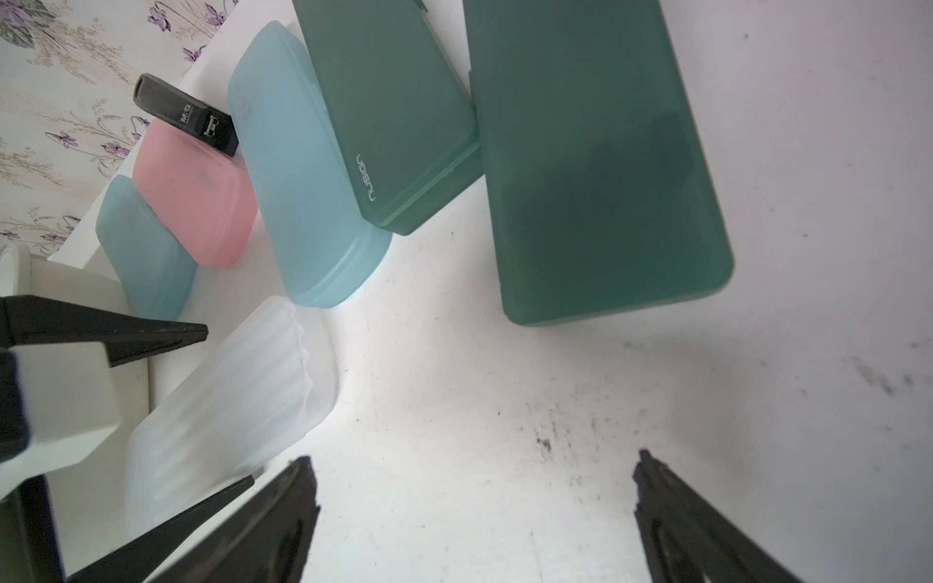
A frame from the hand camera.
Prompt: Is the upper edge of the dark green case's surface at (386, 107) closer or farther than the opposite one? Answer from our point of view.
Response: Farther

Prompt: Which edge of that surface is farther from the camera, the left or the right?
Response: Left

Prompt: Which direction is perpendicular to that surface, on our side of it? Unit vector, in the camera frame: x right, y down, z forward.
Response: x=-0.44, y=-0.15, z=-0.88

